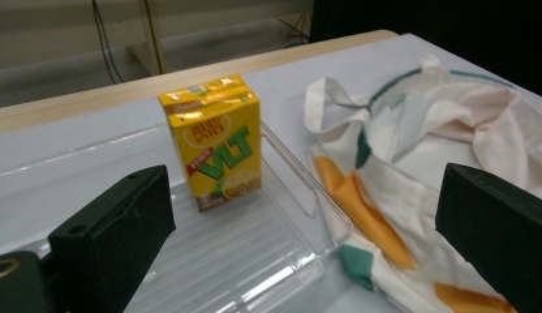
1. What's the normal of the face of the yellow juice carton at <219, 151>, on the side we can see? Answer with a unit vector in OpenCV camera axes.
(0.46, 0.65, -0.61)
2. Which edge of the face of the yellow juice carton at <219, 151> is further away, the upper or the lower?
the lower edge
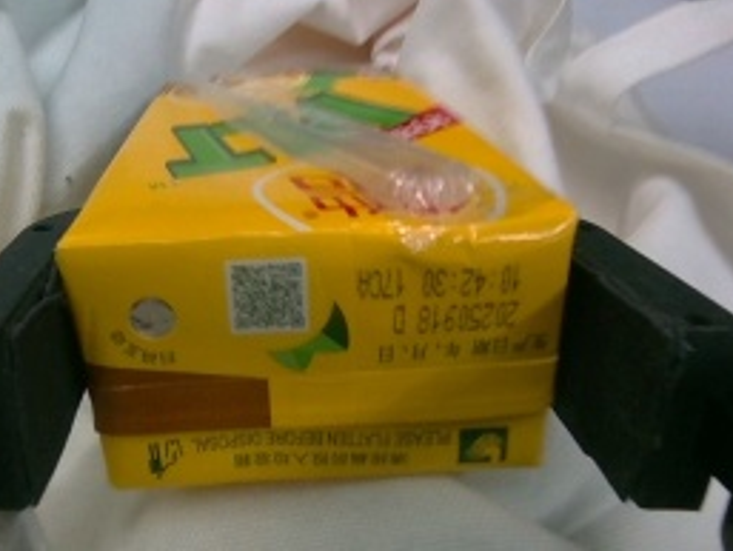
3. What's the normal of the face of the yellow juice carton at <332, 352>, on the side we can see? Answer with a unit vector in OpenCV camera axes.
(0.16, 0.41, -0.90)
